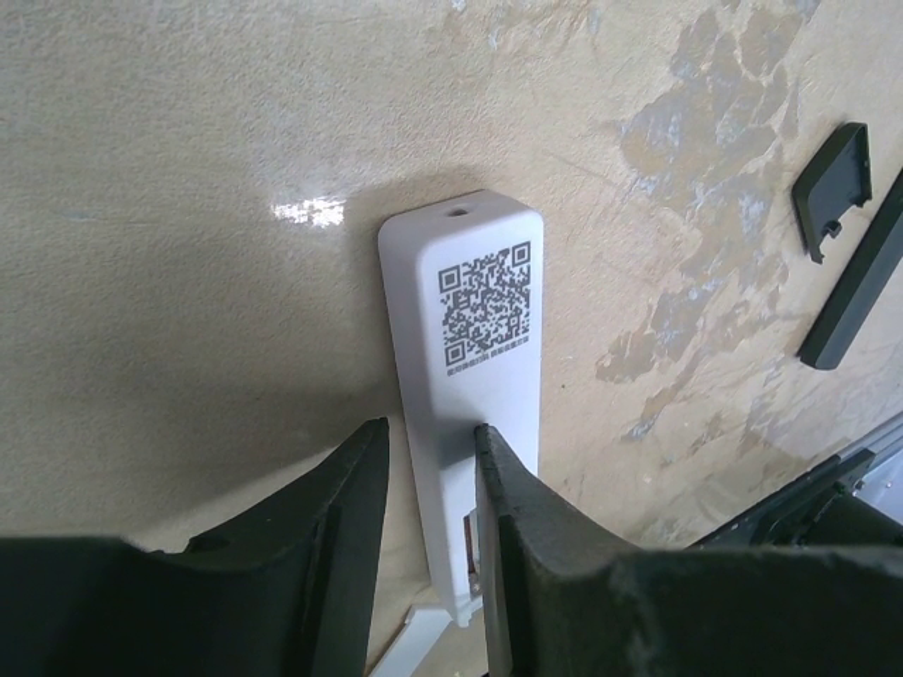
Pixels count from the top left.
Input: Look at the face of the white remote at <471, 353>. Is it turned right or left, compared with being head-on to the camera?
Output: right
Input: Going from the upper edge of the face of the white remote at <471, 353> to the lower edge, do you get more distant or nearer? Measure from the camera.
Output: more distant
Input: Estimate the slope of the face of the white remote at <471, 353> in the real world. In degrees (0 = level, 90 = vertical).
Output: 1°
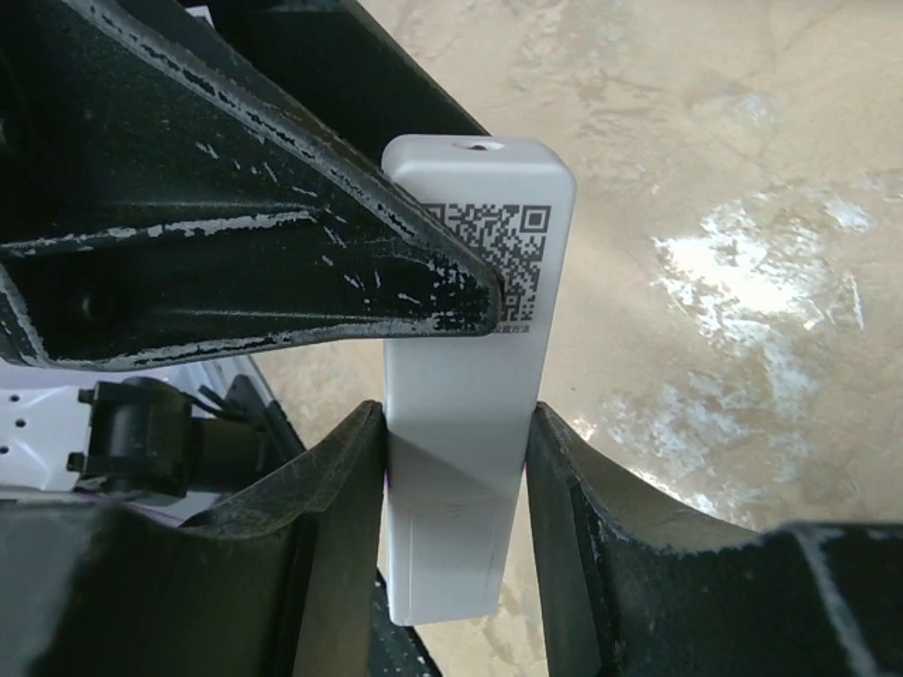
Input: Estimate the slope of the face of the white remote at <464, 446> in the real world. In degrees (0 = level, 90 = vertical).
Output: 66°
